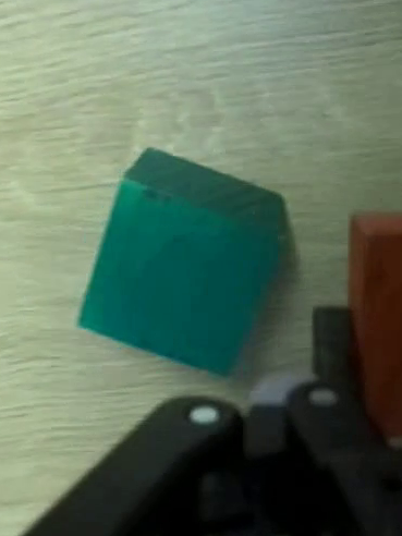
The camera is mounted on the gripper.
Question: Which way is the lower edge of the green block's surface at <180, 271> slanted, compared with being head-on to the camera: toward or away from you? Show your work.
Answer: Normal (right, down, forward): x=-0.18, y=0.25, z=-0.95
Result: Away.

